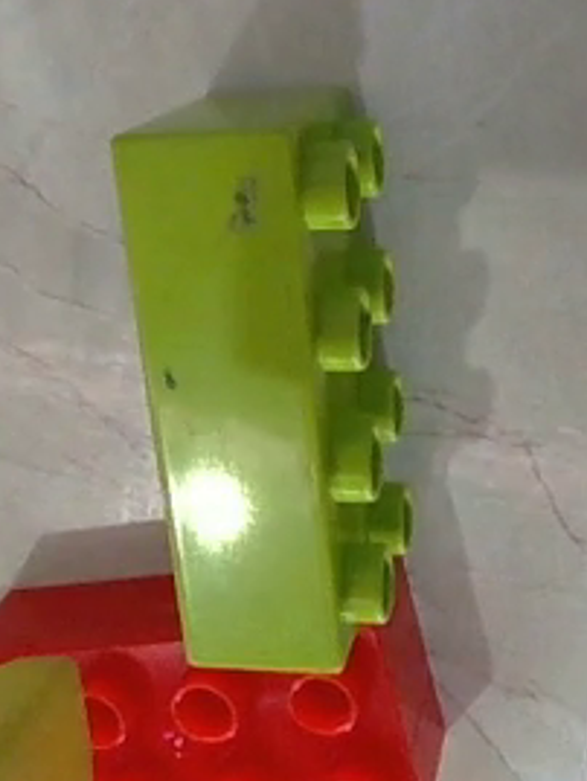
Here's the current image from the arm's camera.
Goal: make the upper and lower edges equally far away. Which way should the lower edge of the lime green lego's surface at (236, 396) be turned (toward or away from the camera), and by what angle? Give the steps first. Normal (right, down, forward): [-0.25, 0.37, -0.89]
Result: Turn it toward the camera by 23°
